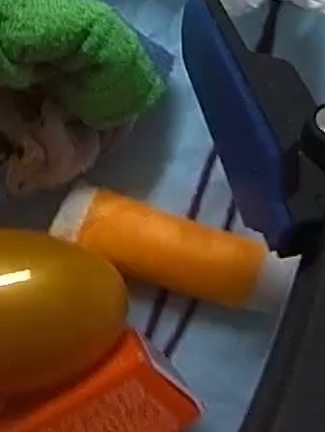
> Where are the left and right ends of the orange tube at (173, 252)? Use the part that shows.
(62, 203) and (287, 292)
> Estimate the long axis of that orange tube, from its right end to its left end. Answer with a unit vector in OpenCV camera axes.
x=-0.91, y=-0.42, z=0.02
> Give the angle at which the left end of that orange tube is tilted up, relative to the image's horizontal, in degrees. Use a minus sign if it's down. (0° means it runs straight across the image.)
22
